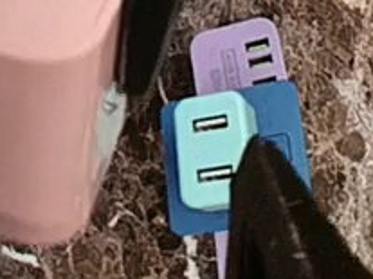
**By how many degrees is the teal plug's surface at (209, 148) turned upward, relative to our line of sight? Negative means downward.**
6

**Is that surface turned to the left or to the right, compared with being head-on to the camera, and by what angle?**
11 deg to the left

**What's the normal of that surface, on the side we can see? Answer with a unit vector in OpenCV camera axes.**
(-0.23, -0.11, -0.97)

